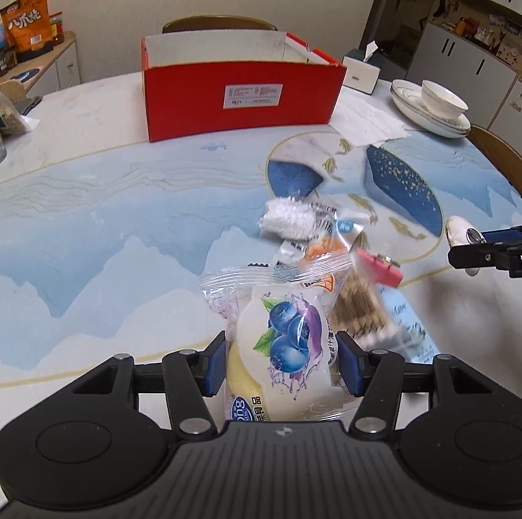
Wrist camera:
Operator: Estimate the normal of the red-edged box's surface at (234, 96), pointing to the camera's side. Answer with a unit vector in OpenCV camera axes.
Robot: [0.35, 0.81, -0.46]
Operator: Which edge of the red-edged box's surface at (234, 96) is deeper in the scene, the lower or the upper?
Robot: lower
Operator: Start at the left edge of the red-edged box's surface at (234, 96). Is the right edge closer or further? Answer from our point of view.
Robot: further
